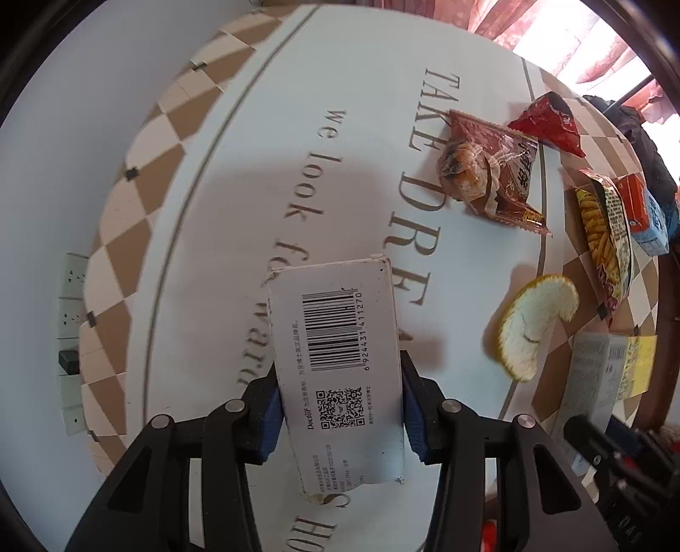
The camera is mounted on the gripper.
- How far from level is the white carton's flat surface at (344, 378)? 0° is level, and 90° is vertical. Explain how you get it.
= Normal (right, down, forward): (0.00, -0.06, -1.00)
Up: (-0.03, -0.12, -0.99)
Result: 4°.
